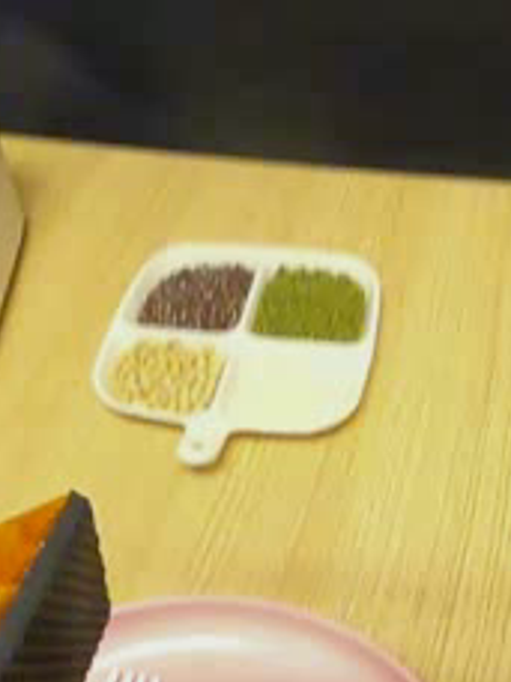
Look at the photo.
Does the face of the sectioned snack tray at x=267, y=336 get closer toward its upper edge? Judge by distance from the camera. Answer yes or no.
no
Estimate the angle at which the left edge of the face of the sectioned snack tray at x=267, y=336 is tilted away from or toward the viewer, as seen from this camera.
away from the viewer by 8°
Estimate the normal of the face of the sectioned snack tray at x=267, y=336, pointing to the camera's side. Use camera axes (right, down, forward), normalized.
[-0.11, -0.68, -0.72]
